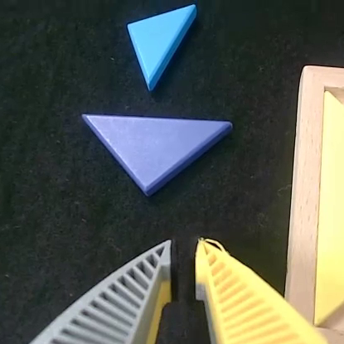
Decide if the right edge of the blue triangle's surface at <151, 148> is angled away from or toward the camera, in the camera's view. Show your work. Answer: Normal (right, down, forward): x=-0.12, y=-0.34, z=-0.93
Result: Toward
